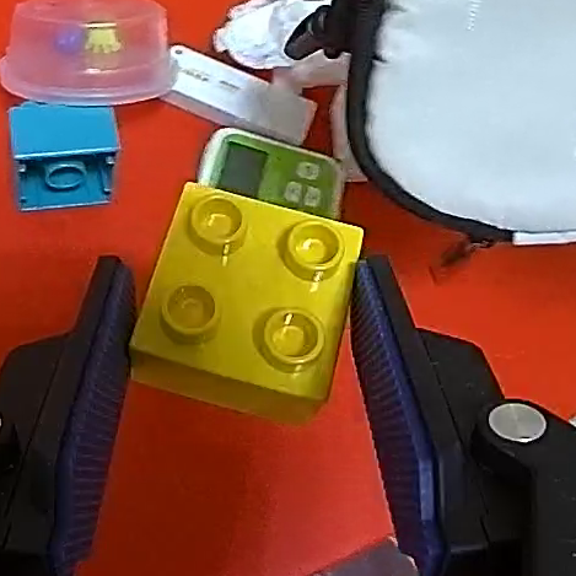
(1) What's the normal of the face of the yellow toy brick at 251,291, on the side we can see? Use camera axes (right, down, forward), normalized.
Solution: (0.16, -0.37, -0.91)
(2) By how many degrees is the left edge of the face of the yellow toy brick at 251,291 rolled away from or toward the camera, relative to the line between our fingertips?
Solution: 6° toward the camera
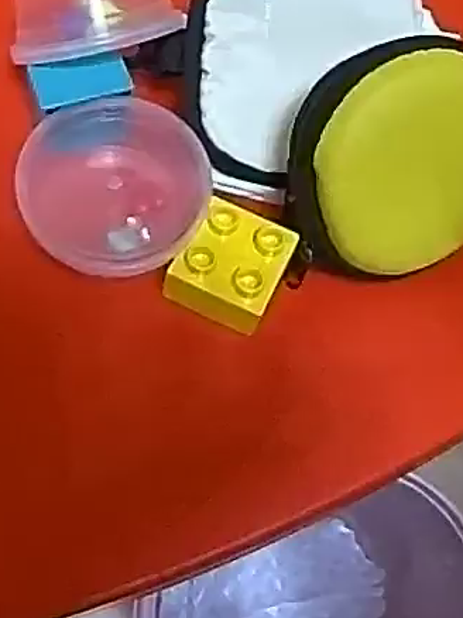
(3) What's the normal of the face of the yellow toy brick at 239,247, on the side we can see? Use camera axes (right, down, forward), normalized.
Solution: (0.14, -0.36, -0.92)
